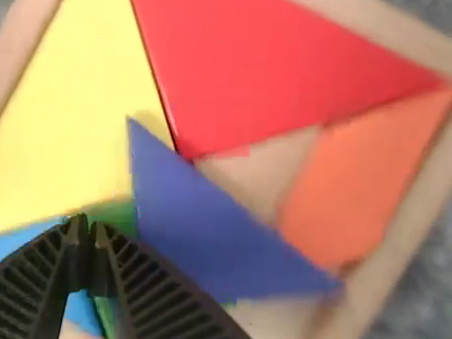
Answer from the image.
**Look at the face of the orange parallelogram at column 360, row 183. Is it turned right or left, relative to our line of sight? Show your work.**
Normal (right, down, forward): (0.17, 0.09, -0.98)
Result: right

